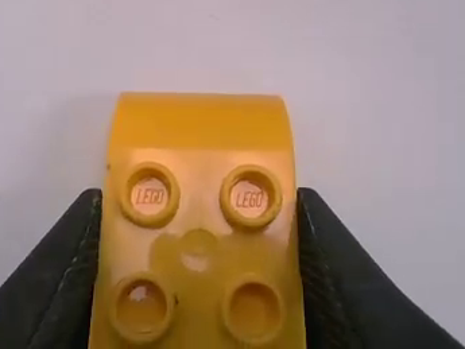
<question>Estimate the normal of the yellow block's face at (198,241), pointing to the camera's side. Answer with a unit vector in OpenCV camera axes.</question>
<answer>[0.07, -0.17, -0.98]</answer>
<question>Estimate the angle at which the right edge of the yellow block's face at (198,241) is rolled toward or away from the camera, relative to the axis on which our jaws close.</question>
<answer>0°</answer>
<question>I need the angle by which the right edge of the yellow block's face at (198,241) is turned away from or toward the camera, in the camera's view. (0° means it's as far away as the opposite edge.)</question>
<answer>1° away</answer>
